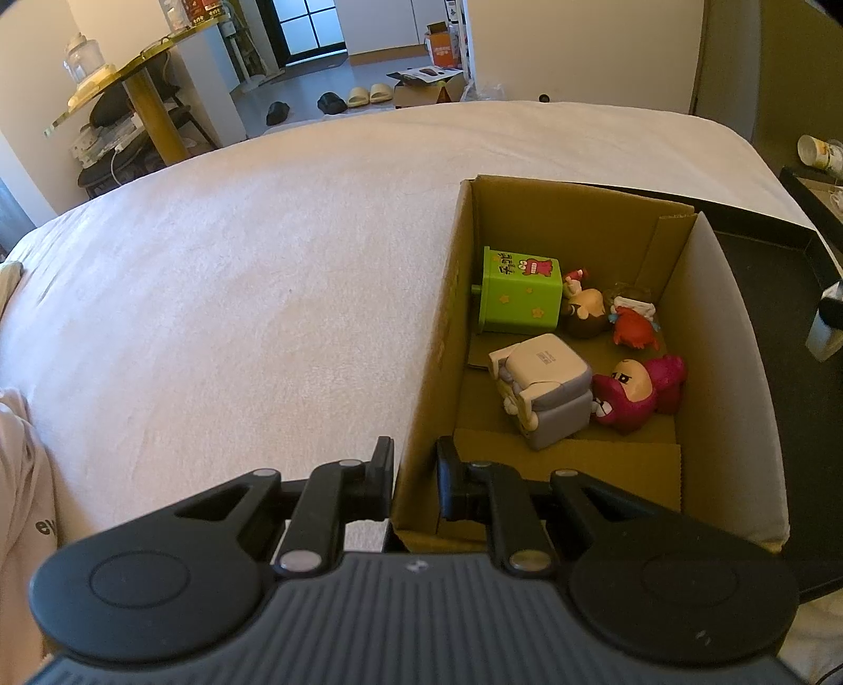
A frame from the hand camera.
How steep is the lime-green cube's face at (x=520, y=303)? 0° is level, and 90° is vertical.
58°

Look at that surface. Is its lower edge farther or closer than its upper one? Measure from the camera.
farther

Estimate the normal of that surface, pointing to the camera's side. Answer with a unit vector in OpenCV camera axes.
(-0.09, 0.41, -0.91)

